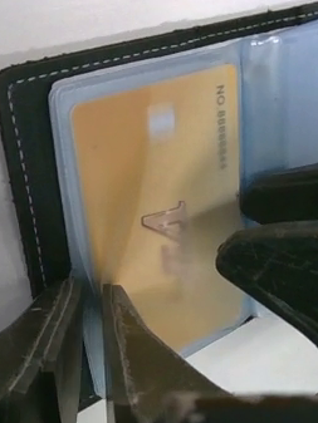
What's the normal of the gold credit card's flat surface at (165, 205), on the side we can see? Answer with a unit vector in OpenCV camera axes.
[0.57, 0.26, -0.78]

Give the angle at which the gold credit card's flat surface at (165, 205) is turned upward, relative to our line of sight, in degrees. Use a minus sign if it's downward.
-18

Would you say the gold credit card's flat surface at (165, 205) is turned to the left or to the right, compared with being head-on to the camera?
To the right

